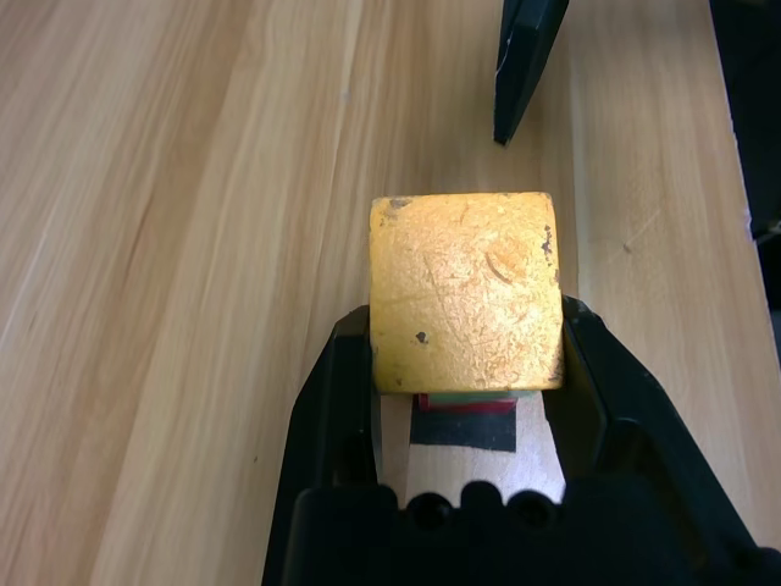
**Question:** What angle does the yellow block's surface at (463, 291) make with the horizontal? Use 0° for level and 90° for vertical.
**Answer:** 14 degrees

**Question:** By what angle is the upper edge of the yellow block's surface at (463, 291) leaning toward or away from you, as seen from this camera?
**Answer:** 8 degrees away from me

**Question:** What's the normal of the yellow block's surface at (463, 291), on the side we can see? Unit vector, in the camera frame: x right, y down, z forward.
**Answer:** (-0.08, -0.13, -0.99)

